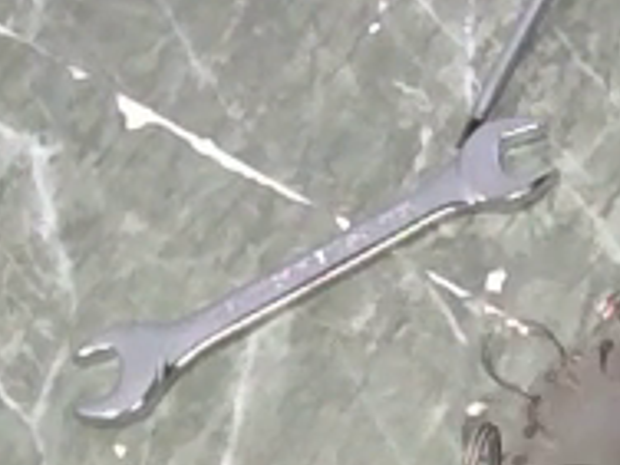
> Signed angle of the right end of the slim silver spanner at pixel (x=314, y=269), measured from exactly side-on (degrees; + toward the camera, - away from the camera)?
6
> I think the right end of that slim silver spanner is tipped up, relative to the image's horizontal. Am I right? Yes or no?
yes
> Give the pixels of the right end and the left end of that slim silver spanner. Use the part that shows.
(x=549, y=139) and (x=70, y=402)
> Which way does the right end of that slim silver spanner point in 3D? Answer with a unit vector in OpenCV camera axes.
x=0.87, y=-0.48, z=-0.08
